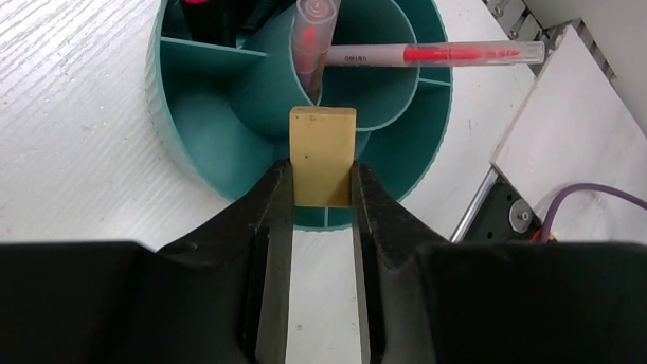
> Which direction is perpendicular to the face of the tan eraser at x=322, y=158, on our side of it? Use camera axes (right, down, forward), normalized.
x=-0.03, y=0.40, z=-0.92
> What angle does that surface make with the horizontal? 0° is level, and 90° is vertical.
34 deg
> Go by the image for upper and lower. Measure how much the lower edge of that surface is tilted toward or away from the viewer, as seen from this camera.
20 deg away
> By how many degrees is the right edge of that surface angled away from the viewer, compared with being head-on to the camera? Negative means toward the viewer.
-2
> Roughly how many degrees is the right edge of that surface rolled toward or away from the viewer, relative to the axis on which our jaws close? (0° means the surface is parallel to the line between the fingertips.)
1 deg away
